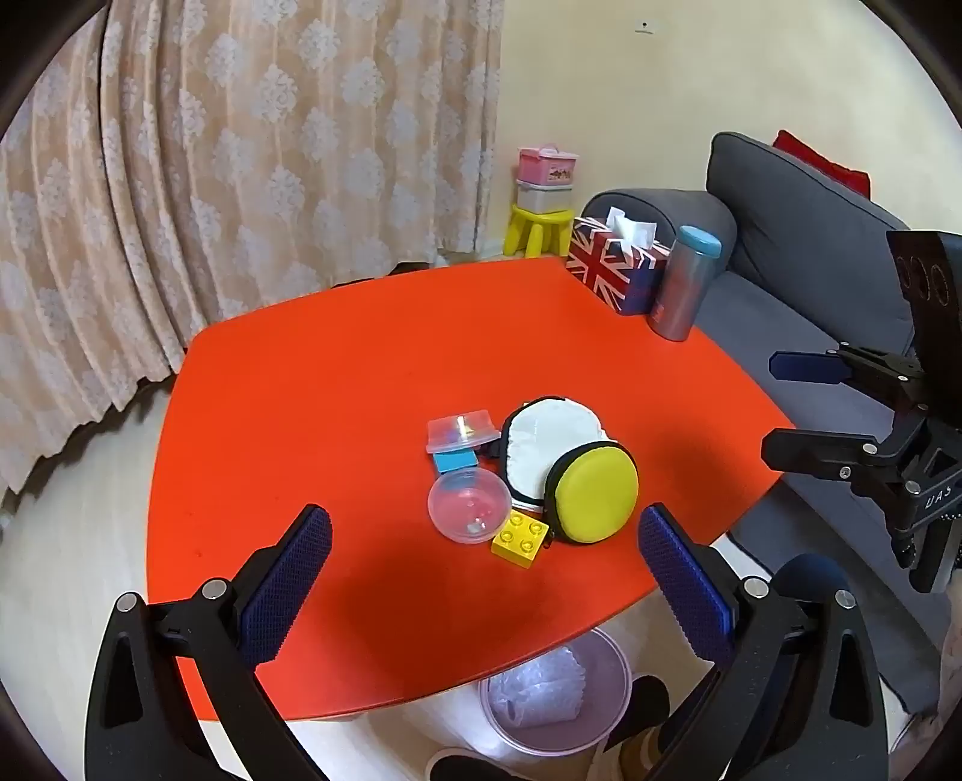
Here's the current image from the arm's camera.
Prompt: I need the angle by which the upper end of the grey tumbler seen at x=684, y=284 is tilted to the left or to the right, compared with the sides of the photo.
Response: 20 deg right

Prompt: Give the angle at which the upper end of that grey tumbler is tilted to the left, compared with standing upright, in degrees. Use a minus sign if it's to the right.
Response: 0

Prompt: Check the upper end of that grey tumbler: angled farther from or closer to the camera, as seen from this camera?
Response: closer

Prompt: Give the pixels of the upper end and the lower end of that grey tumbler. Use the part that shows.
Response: x=703, y=230 and x=663, y=337

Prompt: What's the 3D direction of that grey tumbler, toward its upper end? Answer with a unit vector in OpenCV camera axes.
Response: (0.06, -0.72, -0.69)

